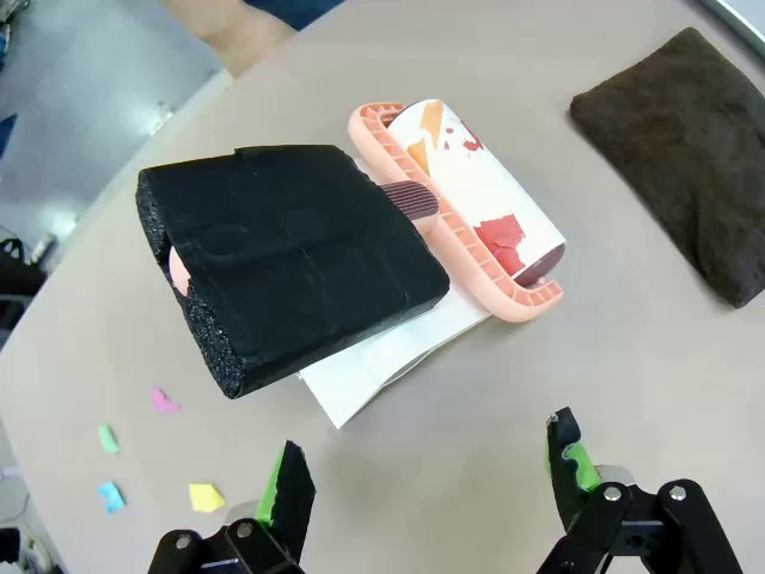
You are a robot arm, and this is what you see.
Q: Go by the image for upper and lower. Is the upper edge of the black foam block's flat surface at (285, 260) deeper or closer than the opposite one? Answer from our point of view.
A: deeper
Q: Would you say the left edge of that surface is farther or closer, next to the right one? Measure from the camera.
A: closer
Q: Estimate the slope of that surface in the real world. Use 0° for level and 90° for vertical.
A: 43 deg
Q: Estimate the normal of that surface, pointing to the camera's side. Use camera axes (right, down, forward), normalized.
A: [0.44, -0.50, -0.75]
